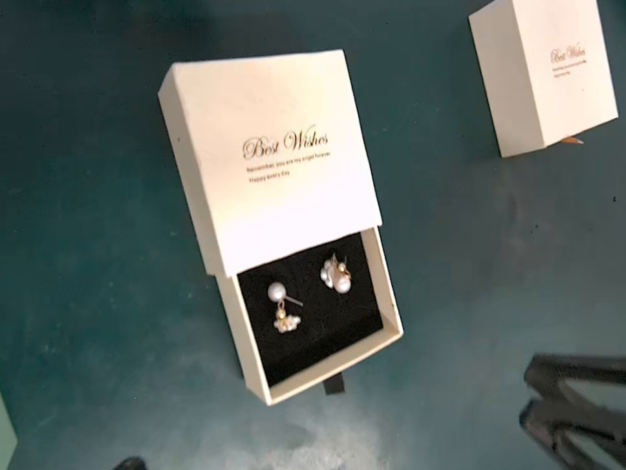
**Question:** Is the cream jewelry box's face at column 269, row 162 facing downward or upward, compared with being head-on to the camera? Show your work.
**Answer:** Normal (right, down, forward): (0.40, -0.08, -0.91)
Result: up

